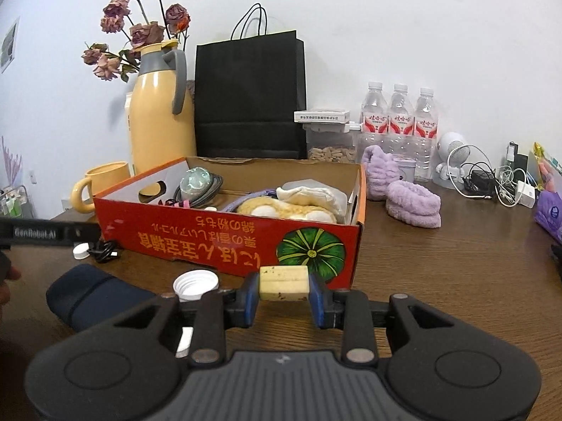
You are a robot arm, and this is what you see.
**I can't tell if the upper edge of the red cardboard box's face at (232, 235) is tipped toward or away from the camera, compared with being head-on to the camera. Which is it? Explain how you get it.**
Normal (right, down, forward): (-0.28, 0.41, -0.87)
Result: toward

